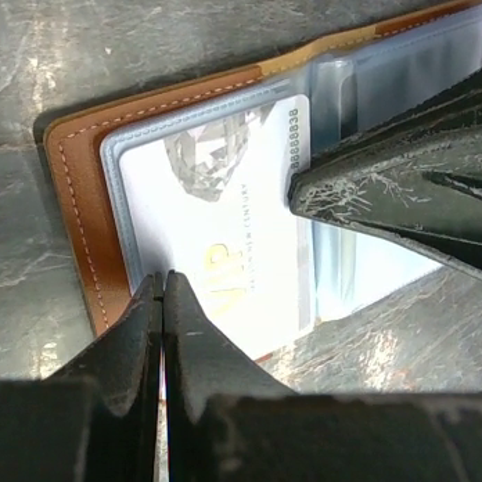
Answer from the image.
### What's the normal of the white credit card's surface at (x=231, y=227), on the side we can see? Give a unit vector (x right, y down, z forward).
[0.51, 0.44, -0.74]

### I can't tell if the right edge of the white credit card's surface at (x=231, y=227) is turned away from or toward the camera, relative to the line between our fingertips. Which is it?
Away.

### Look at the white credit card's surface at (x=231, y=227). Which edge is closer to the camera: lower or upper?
Upper.

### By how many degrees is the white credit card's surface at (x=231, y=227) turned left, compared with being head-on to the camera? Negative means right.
-34

